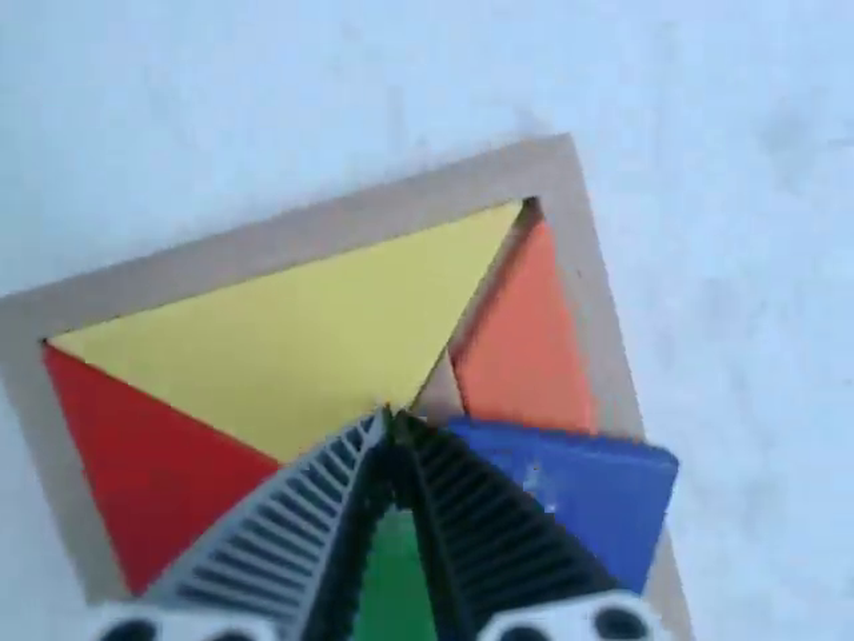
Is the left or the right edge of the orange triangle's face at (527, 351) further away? Right.
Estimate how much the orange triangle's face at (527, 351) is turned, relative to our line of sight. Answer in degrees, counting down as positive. 9
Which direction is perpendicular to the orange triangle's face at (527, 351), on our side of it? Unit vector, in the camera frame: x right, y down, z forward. x=0.09, y=0.10, z=-0.99
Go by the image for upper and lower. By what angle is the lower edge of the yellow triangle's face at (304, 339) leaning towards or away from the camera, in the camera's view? 7° away.
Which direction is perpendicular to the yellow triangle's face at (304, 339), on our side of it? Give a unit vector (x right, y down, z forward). x=0.03, y=0.09, z=-1.00
